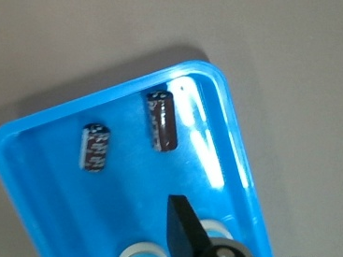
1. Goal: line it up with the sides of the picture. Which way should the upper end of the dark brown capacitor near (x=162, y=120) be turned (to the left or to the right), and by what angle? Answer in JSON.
{"turn": "right", "degrees": 9}
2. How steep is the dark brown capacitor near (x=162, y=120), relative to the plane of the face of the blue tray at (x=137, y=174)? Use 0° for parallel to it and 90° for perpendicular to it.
3 deg
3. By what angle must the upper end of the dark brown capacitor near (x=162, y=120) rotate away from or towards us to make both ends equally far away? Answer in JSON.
{"turn": "away", "degrees": 22}
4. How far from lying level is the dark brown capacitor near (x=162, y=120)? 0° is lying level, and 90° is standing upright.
4 deg
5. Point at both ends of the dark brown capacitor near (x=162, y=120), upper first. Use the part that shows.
(x=158, y=90) and (x=167, y=151)
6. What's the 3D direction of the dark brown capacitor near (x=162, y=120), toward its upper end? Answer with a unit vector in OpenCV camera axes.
(-0.12, -0.91, -0.39)
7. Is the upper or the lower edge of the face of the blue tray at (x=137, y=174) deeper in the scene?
Lower
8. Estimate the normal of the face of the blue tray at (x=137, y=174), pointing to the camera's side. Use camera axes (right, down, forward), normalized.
(0.20, 0.42, -0.89)
